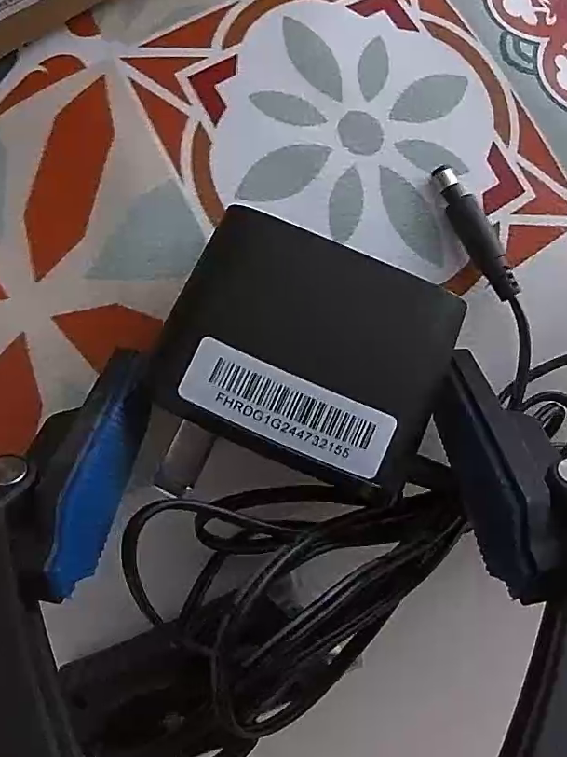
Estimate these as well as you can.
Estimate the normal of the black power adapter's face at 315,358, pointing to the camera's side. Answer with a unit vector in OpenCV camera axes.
(0.04, -0.08, -1.00)
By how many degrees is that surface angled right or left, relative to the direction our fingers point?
right by 3 degrees
